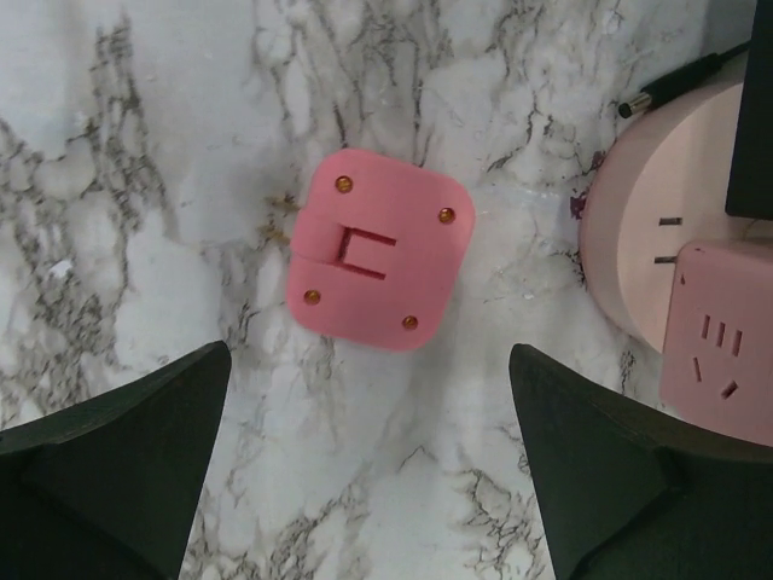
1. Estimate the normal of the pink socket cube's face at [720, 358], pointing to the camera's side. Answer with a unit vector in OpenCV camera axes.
x=-1.00, y=0.04, z=-0.01
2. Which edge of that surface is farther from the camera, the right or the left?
left
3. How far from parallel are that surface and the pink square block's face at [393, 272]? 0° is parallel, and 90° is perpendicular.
86 degrees
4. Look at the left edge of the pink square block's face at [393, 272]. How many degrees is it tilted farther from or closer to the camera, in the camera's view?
6 degrees closer
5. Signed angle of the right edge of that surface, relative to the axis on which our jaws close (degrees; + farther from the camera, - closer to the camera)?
5
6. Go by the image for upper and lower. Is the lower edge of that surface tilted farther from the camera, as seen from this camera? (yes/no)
yes
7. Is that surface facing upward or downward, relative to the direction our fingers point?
up
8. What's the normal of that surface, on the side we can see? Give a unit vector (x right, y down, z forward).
x=0.09, y=0.29, z=-0.95
